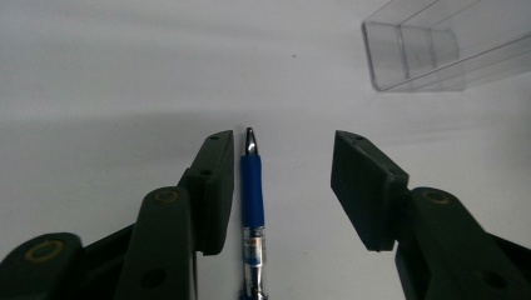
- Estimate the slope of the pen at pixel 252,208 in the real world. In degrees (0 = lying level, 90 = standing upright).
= 1 deg
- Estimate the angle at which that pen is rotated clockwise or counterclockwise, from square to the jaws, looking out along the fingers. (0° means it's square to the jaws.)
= 3 deg counterclockwise
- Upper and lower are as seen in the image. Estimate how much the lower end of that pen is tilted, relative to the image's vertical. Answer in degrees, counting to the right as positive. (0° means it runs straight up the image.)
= 2
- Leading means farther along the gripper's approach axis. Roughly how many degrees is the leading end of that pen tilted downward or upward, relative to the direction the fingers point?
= 66 deg upward
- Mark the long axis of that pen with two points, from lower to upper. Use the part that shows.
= 256,299 and 249,128
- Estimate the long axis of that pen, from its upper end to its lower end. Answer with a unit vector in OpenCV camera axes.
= [0.05, 0.99, -0.12]
